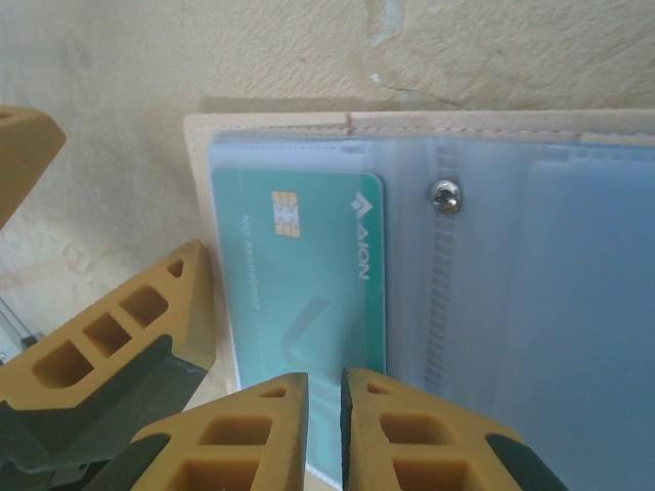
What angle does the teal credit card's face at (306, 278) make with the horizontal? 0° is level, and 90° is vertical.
2 degrees

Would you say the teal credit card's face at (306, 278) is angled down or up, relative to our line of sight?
down

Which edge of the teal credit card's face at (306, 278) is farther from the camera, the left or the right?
left

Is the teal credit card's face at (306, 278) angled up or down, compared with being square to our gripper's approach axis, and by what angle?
7 degrees up

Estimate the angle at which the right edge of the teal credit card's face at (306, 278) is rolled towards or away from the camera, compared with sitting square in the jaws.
37 degrees towards

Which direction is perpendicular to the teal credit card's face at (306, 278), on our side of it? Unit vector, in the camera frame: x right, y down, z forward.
x=-0.61, y=0.28, z=-0.75

